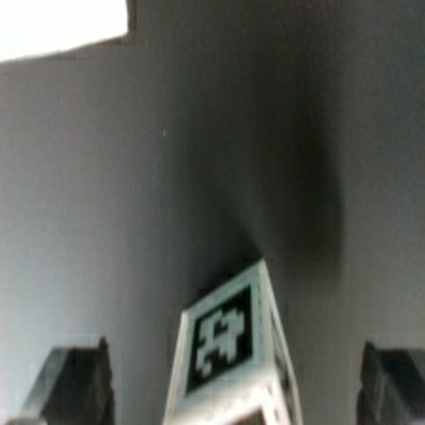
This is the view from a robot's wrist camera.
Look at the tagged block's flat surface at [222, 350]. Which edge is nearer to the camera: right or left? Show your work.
Normal (right, down, forward): (-0.42, -0.85, -0.32)
Result: Right
